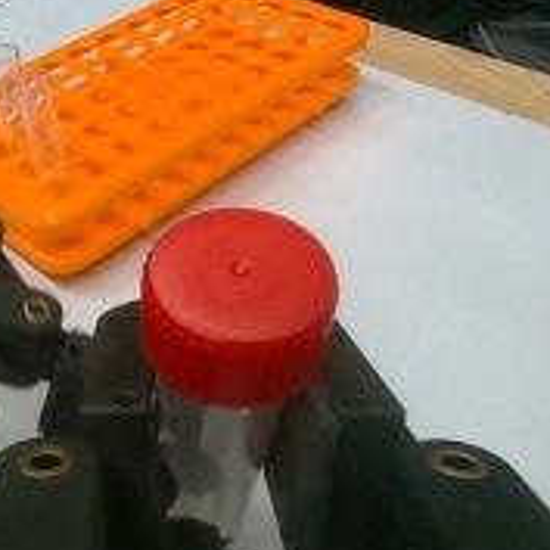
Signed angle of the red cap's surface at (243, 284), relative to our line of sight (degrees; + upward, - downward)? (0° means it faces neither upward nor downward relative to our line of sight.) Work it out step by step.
Normal (right, down, forward): [0.16, -0.64, -0.75]
Result: 39
